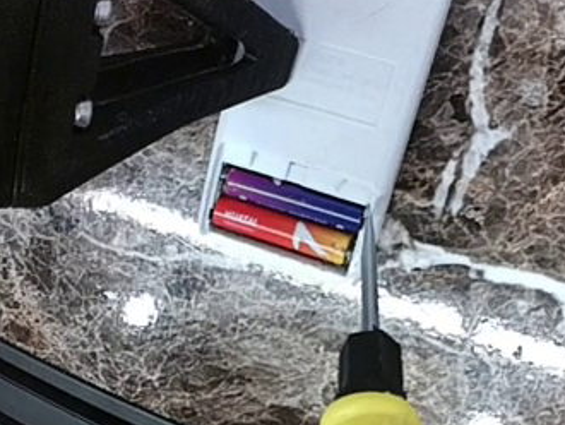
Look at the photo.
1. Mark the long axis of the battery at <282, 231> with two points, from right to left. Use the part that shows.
<350, 254> and <214, 208>
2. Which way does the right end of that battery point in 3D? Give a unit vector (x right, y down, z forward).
[0.93, 0.31, -0.18]
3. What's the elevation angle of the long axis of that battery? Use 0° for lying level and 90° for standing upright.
2 deg.
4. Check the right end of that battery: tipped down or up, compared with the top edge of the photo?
Down.
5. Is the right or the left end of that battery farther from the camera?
Left.
